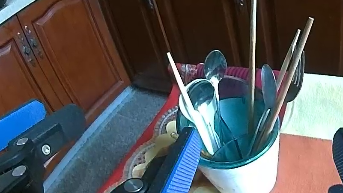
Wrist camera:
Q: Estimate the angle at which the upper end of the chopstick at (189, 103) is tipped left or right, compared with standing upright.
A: 2° left.
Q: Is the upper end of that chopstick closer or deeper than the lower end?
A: Closer.
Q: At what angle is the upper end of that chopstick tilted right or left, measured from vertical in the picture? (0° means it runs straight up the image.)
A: 24° left.
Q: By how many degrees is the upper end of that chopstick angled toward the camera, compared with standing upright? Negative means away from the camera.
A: -20
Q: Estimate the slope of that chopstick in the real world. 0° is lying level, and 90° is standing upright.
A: 70°.
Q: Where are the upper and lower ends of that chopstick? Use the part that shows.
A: (167, 52) and (213, 153)
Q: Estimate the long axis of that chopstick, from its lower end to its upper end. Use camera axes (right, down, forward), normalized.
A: (-0.40, -0.88, -0.26)
